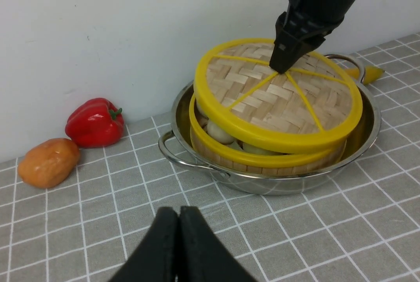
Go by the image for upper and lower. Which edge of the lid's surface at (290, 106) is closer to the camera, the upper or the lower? The lower edge.
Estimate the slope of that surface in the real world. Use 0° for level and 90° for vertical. 13°.
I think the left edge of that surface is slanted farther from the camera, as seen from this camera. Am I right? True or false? False.
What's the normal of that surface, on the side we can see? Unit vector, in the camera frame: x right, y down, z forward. [0.07, -0.63, -0.77]
